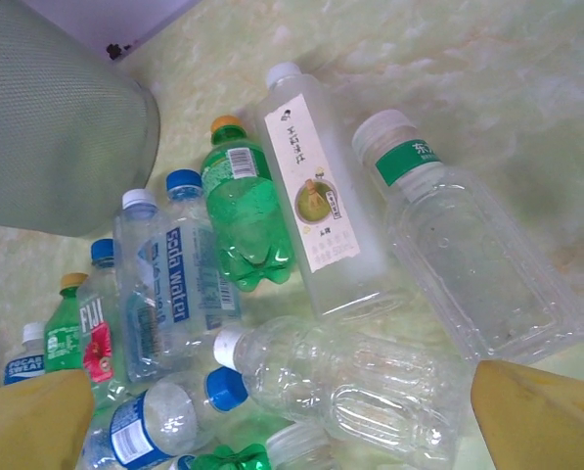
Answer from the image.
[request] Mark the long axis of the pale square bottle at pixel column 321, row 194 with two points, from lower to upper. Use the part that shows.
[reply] column 361, row 318 and column 278, row 64
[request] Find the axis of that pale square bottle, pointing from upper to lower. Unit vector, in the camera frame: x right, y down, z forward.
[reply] (0.25, 0.89, -0.37)
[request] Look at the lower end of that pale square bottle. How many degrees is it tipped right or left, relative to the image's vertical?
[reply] 18 deg right
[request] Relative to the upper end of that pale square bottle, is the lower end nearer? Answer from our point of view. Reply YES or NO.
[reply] YES
